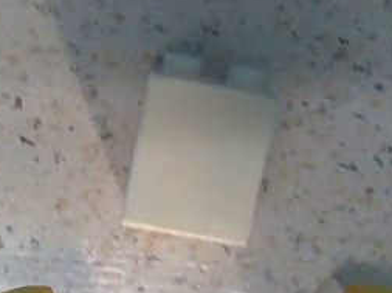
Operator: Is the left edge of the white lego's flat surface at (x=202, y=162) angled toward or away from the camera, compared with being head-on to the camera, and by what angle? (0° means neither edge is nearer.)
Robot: 4° toward the camera
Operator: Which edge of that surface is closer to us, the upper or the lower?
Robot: The upper edge
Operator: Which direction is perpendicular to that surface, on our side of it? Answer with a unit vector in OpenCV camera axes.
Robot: x=0.05, y=0.25, z=-0.97
